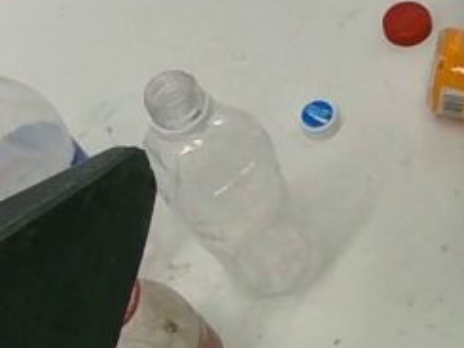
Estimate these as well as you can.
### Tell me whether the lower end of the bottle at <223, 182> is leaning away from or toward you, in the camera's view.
away

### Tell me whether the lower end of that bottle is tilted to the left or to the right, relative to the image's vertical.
right

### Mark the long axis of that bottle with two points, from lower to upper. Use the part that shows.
<291, 287> and <156, 76>

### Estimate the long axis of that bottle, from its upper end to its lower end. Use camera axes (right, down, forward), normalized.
x=0.35, y=0.56, z=0.75

